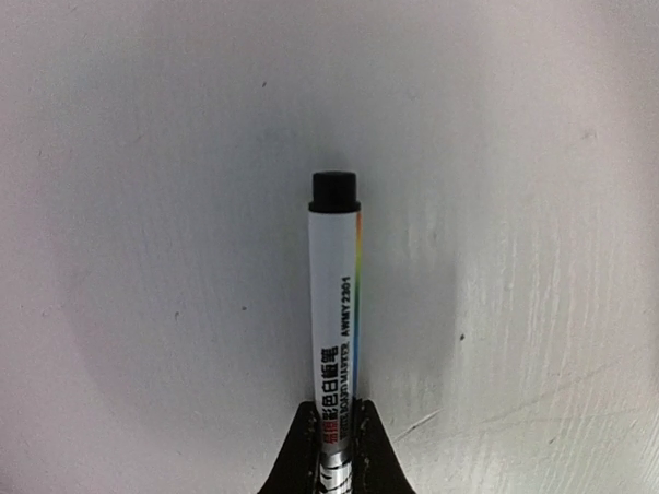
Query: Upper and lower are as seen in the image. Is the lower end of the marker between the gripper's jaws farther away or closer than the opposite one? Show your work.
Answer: Ends: lower (336, 493); upper (332, 172)
Axis, upper to lower (right, down, forward): (0.01, 0.97, 0.26)
Result: Farther away.
